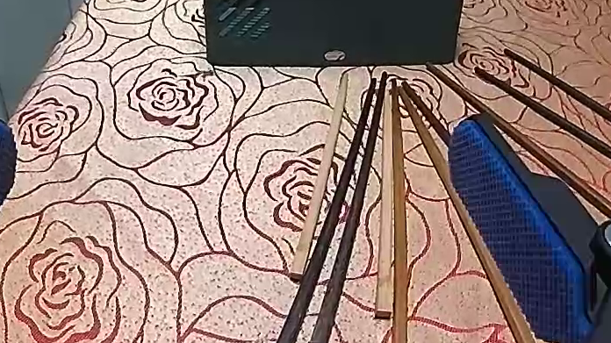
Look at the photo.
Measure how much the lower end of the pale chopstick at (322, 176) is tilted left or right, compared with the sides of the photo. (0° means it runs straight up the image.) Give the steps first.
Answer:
Ends: lower (294, 280); upper (347, 72)
Result: left by 14 degrees
